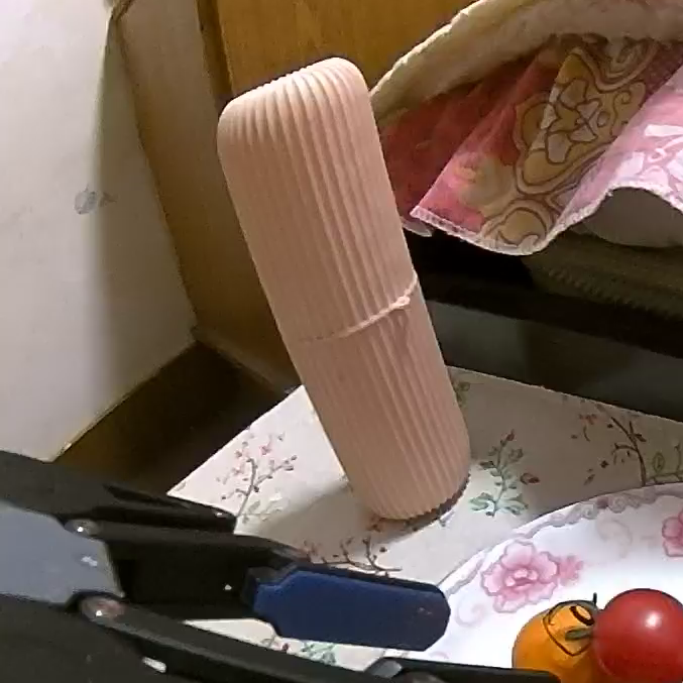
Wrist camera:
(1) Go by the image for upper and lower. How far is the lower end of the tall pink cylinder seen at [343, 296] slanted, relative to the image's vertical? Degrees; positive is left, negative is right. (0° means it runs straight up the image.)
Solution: -18
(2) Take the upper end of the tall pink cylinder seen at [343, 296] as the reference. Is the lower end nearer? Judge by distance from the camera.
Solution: no
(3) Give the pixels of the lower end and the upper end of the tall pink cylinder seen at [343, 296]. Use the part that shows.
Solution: [425, 513] and [286, 74]
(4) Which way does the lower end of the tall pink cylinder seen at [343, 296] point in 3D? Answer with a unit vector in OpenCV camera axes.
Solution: (0.35, 0.86, 0.37)
